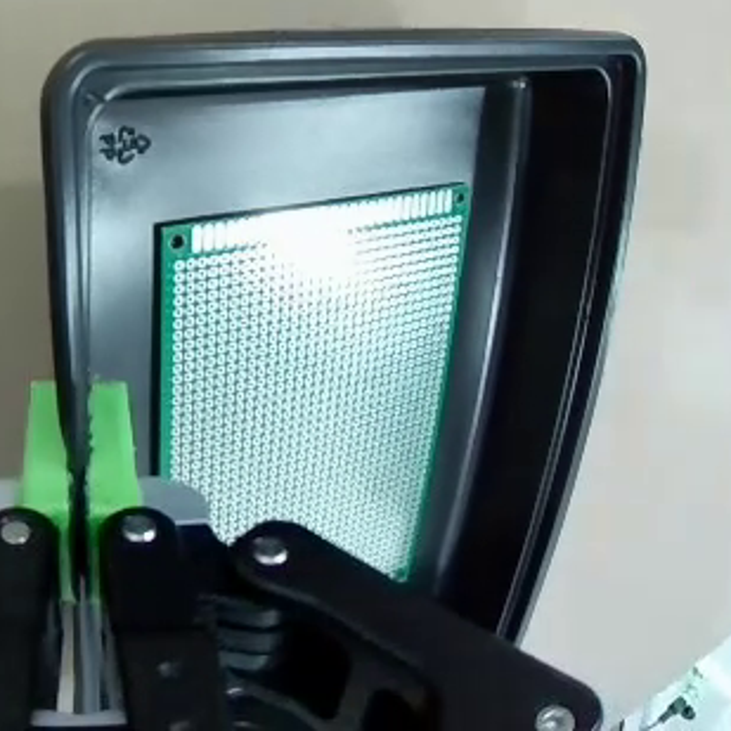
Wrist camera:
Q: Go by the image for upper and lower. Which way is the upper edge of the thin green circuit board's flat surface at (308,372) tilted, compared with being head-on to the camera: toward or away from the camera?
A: Toward.
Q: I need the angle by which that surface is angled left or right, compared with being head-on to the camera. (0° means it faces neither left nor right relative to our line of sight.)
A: Right by 34°.
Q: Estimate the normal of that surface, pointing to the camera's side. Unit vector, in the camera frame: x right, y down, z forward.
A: x=0.55, y=0.42, z=-0.72
